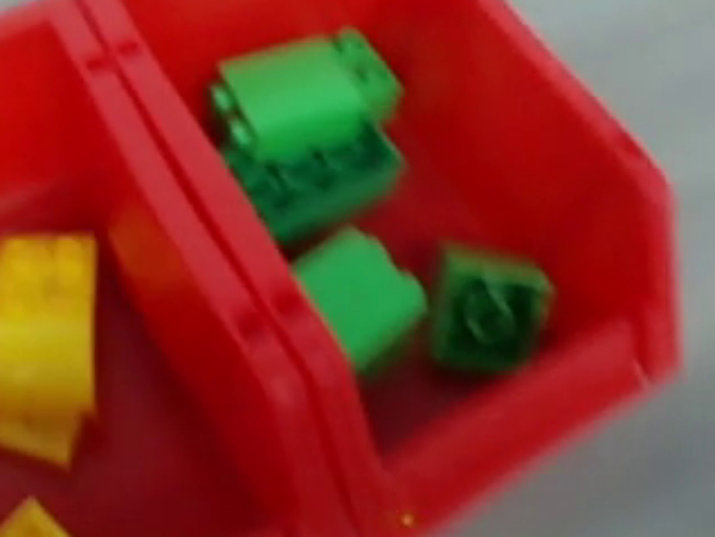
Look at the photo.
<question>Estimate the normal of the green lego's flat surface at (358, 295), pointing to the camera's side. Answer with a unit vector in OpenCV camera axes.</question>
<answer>x=0.22, y=-0.51, z=-0.83</answer>
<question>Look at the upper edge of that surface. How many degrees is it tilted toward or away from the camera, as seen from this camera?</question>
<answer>30° away from the camera</answer>
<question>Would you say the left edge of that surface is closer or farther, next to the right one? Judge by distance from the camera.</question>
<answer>closer</answer>
